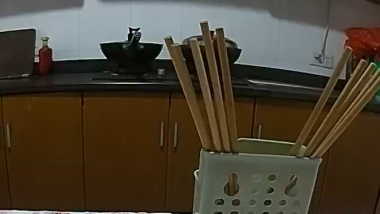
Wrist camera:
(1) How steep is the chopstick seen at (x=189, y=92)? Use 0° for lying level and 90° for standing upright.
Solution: 60°
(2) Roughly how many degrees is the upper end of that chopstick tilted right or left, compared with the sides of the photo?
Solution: 20° left
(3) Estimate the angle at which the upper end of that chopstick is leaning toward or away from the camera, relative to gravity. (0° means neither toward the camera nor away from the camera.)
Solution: 22° toward
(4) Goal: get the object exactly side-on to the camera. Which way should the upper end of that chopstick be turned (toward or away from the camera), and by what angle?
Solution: turn it 26° away from the camera
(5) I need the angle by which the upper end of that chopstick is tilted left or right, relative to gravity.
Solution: 22° left
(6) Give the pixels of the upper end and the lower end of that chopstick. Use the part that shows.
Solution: (x=168, y=36) and (x=209, y=149)
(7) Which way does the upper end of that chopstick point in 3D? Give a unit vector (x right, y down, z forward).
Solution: [-0.29, -0.84, -0.46]
